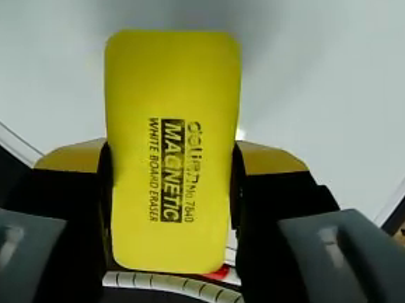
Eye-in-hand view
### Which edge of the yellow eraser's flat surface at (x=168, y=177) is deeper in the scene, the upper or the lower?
The lower edge.

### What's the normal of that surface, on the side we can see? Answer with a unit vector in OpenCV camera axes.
(0.08, 0.38, -0.92)

